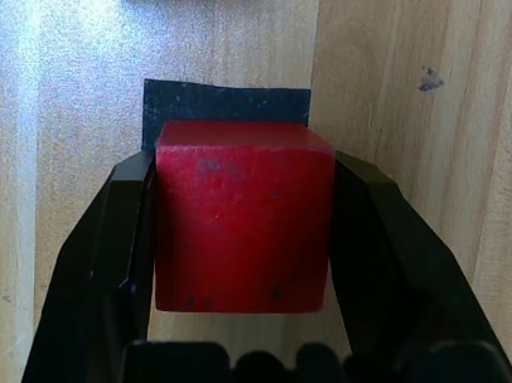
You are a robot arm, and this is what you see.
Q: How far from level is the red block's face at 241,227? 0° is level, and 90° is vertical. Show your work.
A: Normal (right, down, forward): x=0.13, y=0.27, z=-0.95
Up: x=0.08, y=0.25, z=-0.97
Result: 3°
